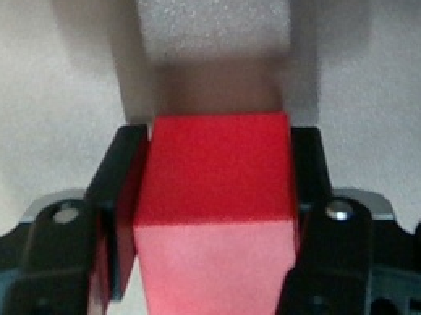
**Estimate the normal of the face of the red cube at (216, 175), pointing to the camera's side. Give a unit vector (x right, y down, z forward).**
(-0.09, -0.77, -0.63)

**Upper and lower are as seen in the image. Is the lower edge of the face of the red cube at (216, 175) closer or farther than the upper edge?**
Closer

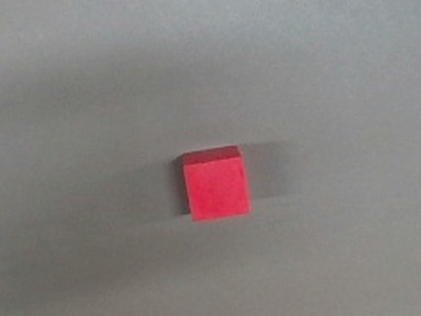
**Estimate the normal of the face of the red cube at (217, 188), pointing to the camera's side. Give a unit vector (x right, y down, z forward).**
(0.04, 0.10, -0.99)

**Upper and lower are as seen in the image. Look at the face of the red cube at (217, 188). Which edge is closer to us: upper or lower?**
Upper

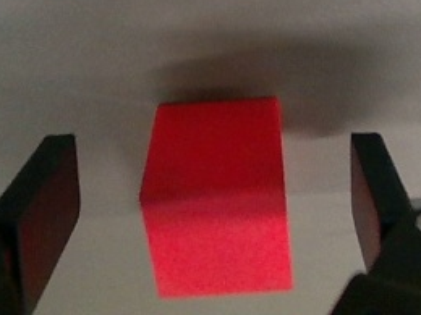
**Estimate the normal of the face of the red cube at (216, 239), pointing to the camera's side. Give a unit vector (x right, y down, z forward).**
(-0.06, 0.64, -0.77)

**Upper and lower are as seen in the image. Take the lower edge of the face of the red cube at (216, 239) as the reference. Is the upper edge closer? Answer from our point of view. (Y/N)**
Y

